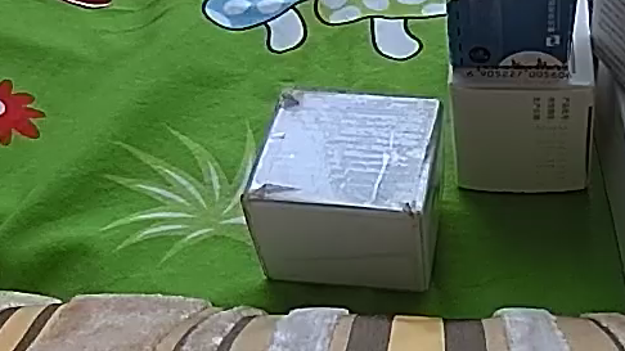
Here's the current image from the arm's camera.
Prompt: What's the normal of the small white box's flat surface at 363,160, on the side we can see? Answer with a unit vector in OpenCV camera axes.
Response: x=-0.14, y=-0.66, z=-0.74

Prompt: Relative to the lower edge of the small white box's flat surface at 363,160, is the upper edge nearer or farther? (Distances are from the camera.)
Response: Farther

